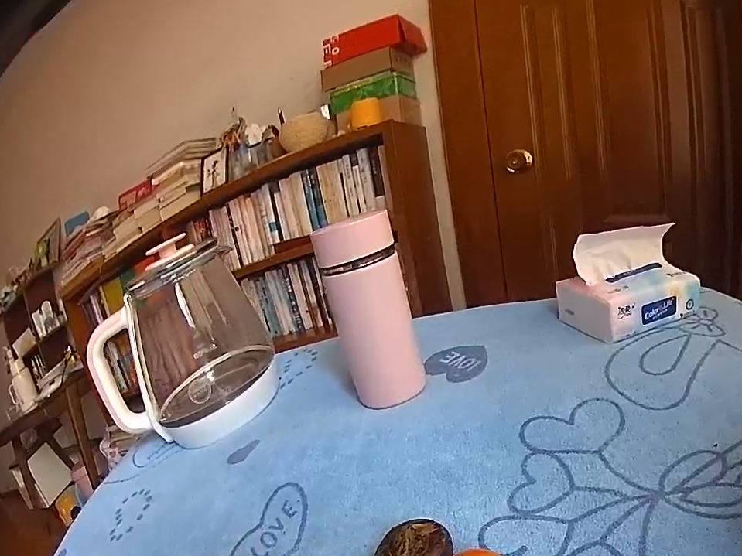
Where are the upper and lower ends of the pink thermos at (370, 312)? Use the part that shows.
(349, 217) and (395, 406)

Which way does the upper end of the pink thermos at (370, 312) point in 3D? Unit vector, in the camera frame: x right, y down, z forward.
[-0.25, -0.95, -0.21]

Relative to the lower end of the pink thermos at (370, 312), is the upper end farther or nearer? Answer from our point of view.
Nearer

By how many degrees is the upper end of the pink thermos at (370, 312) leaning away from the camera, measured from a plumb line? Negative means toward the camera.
0

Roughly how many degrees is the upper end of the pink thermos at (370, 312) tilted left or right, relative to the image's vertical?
Left by 14 degrees

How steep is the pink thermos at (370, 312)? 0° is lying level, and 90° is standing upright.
90 degrees

